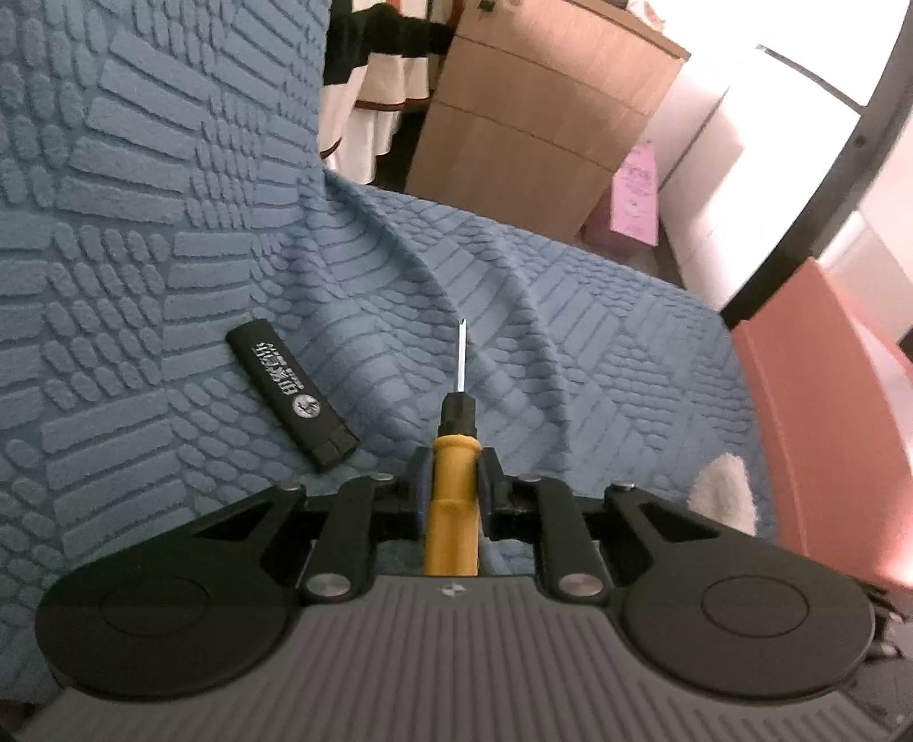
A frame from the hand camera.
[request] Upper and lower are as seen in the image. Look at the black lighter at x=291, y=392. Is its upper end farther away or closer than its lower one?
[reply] farther away
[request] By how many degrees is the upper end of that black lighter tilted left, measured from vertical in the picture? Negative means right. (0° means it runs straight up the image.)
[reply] 35
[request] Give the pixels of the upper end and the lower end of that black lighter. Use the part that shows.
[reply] x=243, y=320 and x=342, y=462
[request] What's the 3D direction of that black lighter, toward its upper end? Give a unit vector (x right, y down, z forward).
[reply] (-0.66, -0.73, 0.20)
